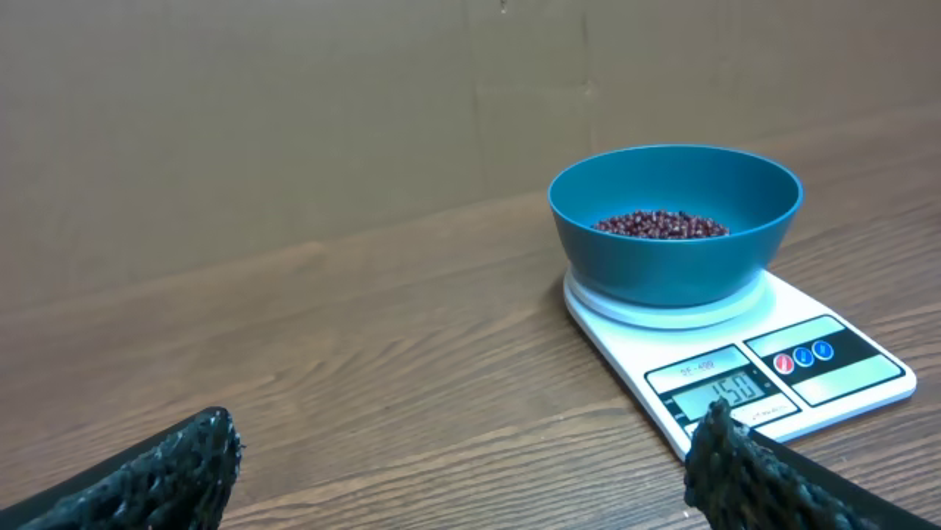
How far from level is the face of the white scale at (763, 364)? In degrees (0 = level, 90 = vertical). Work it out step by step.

Normal (right, down, forward): x=-0.12, y=-0.79, z=-0.60
Up: x=-0.15, y=-0.85, z=-0.50
Result: 7°

